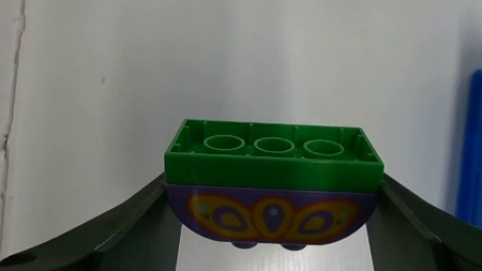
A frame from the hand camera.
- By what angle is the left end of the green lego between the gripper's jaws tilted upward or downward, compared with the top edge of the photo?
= Up by 2°
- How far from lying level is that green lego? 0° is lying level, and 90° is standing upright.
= 3°
